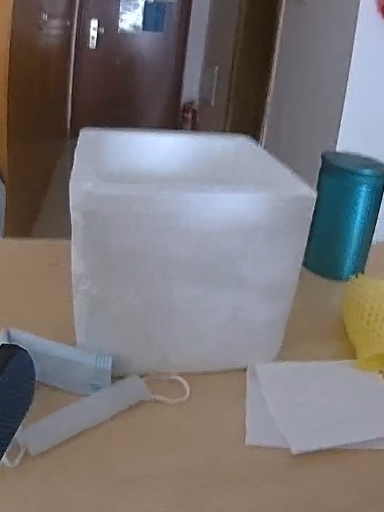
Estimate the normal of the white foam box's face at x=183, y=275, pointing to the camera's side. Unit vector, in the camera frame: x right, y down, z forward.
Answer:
[0.20, 0.48, -0.86]
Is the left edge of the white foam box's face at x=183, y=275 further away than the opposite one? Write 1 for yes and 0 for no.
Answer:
0
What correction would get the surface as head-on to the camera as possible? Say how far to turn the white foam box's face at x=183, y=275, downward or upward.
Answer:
Turn it 31 degrees up.
